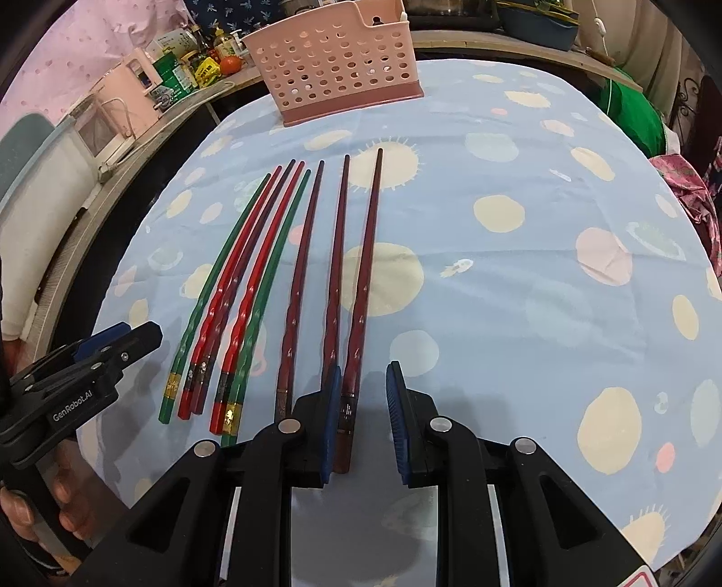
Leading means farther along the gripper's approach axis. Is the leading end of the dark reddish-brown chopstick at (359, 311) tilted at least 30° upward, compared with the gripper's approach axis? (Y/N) Y
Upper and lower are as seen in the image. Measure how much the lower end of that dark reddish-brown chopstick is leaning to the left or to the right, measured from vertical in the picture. 7° left
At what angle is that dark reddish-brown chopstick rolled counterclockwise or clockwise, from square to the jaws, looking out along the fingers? 8° CW
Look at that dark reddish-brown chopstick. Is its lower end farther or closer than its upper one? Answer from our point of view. closer
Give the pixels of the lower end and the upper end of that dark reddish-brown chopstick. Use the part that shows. (339, 473) and (380, 148)
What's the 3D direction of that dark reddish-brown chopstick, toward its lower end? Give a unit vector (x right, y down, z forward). x=-0.11, y=0.88, z=-0.47
